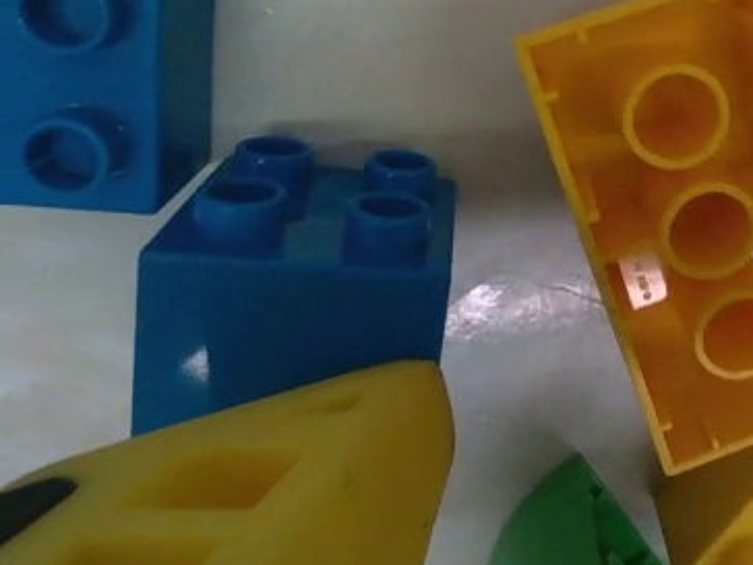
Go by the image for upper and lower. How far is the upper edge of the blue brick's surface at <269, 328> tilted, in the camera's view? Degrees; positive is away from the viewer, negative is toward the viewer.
-28
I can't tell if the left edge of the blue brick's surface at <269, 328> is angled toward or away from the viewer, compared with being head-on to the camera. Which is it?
away
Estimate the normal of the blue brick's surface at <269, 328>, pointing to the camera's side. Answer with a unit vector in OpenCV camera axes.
(-0.13, 0.41, -0.90)
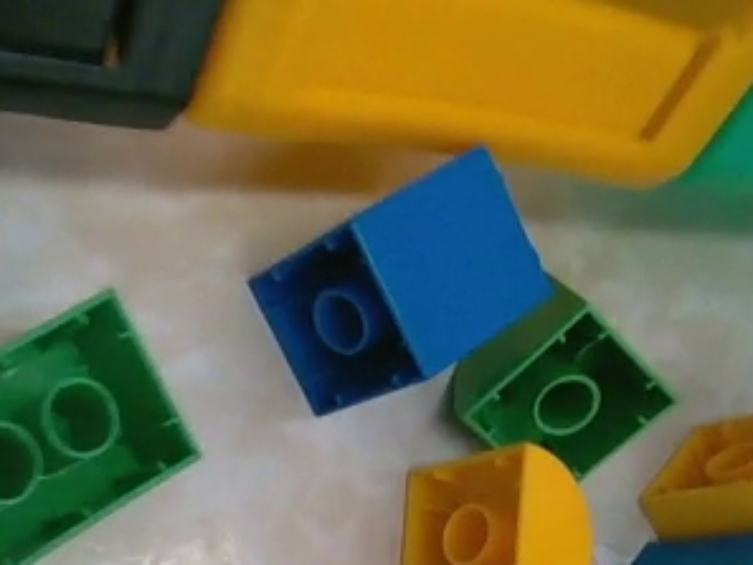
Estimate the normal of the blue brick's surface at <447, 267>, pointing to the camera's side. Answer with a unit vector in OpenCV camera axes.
(0.63, -0.30, -0.71)
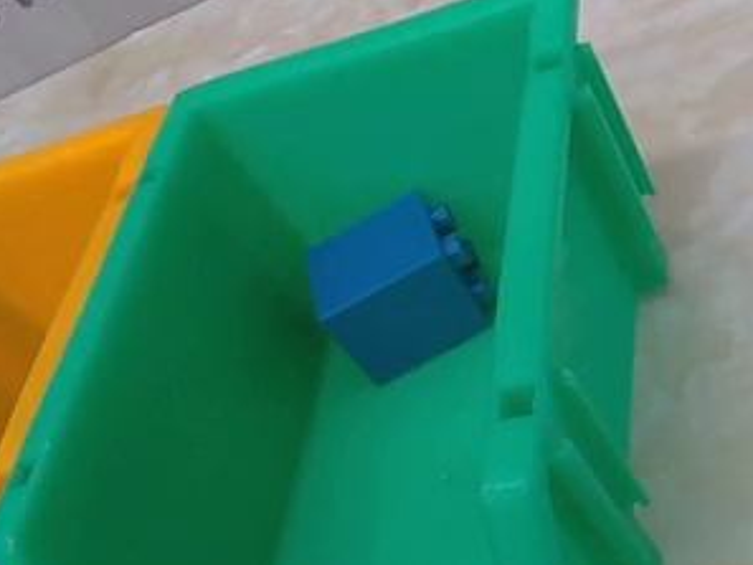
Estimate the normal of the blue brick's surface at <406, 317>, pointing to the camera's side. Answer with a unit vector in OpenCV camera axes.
(0.14, 0.60, -0.79)
